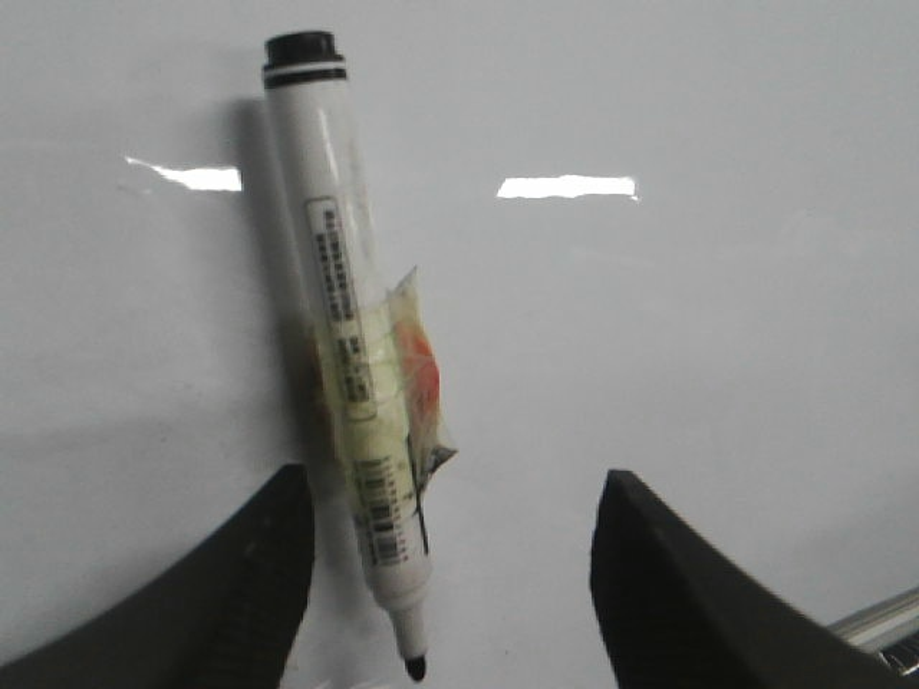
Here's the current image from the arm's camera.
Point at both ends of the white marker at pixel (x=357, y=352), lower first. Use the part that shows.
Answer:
(x=416, y=680) and (x=297, y=33)
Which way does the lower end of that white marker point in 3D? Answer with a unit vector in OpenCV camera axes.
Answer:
(0.15, 0.96, 0.25)
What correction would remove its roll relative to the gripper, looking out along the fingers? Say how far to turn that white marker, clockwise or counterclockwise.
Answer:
Turn it 11 degrees clockwise
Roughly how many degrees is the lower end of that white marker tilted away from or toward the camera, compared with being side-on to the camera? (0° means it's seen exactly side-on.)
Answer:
17 degrees away from the camera
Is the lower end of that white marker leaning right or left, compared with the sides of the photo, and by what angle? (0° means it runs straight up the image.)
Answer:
10 degrees right
